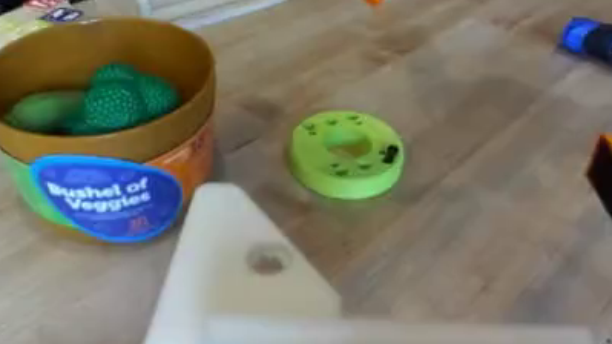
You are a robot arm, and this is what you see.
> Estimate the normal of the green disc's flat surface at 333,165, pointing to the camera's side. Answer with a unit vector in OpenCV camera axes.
x=0.01, y=-0.71, z=-0.70
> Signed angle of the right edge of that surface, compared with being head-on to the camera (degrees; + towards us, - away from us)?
-4
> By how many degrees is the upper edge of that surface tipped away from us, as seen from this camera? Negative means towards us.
46
